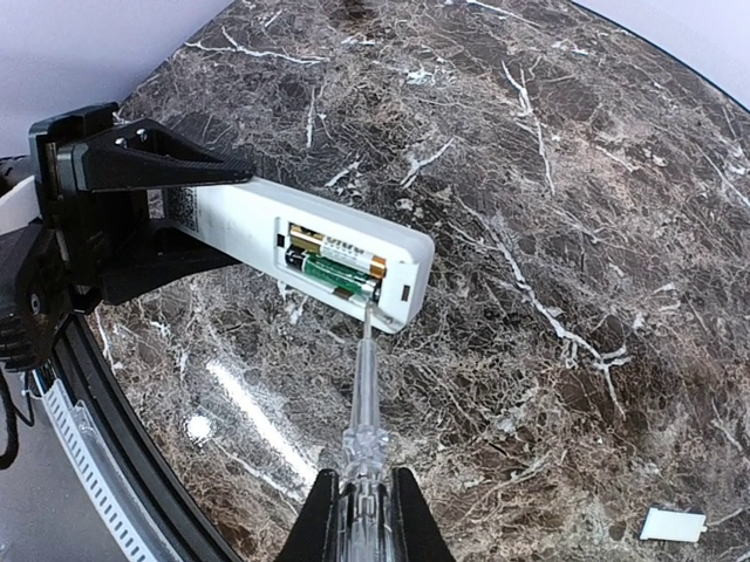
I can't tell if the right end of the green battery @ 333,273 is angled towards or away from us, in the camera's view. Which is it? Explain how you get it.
Ends: right 381,293; left 285,254
Axis, left to right (right, down, forward): [0.87, 0.34, -0.34]
Result: towards
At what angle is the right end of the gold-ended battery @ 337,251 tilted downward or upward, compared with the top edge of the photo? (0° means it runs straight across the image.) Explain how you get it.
Ends: right 387,270; left 288,232
Result: 21° down
